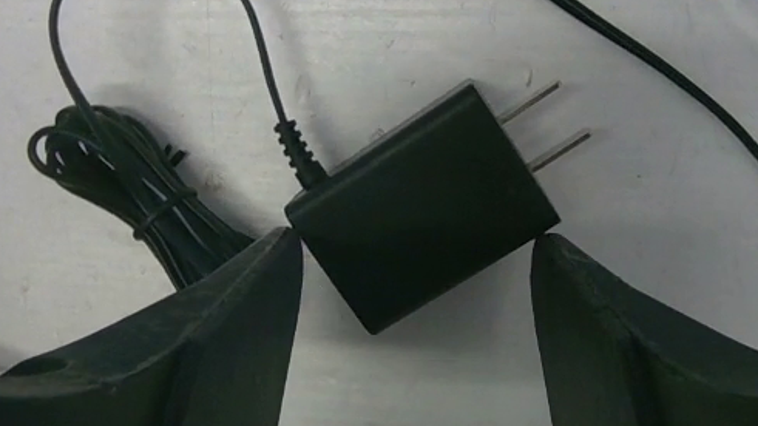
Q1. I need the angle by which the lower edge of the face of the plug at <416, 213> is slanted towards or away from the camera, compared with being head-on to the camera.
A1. Away from the camera by 14°.

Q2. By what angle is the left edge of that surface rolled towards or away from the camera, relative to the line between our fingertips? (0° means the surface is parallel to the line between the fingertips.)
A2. Towards the camera by 1°.

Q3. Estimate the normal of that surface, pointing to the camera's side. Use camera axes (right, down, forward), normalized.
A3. (-0.04, 0.24, -0.97)

